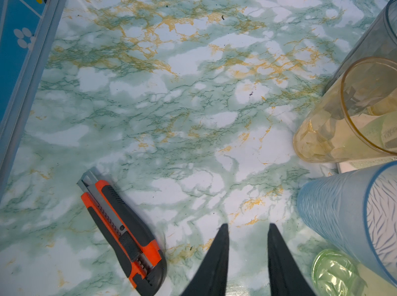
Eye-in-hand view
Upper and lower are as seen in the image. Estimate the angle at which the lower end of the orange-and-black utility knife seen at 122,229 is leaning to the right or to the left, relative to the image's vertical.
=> Right by 34 degrees
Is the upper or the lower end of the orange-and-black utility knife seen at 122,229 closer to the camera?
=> Lower
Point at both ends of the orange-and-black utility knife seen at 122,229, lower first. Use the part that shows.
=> 160,287 and 84,172
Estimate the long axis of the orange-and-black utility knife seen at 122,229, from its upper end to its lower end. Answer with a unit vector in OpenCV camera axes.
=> (0.62, 0.72, -0.32)
